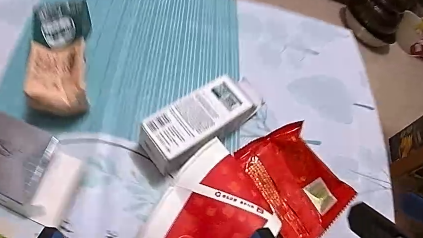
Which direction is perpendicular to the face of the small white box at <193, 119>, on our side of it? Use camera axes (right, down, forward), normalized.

(0.28, -0.46, -0.85)

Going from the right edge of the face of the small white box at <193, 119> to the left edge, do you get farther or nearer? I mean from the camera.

nearer

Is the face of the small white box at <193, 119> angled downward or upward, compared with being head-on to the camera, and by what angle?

up by 28 degrees

